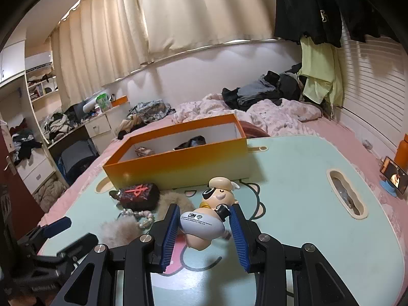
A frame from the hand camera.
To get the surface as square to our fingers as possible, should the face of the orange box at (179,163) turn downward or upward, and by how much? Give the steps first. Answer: Normal (right, down, forward): x=-0.03, y=0.50, z=-0.86
Fingers: x=-0.01, y=-0.16, z=0.99
Result: Turn it up by 21°.
